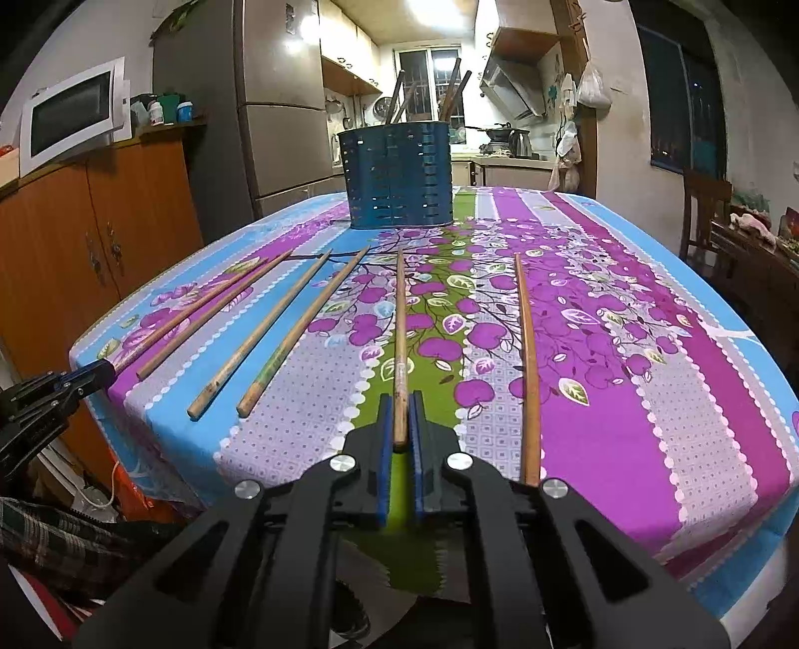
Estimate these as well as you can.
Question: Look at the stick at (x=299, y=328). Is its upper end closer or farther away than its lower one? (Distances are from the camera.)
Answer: Farther away.

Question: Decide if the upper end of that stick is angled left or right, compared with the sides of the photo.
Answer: Right.

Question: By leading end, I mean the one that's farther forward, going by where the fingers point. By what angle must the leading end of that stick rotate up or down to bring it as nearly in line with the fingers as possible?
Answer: Turn it 20° down.

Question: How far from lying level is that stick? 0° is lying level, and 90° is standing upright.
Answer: 0°.

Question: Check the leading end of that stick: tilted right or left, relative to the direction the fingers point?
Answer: Right.

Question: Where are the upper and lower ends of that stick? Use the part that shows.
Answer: (x=367, y=245) and (x=238, y=415)

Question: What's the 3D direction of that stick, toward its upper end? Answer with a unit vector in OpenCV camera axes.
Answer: [0.19, -0.55, 0.81]

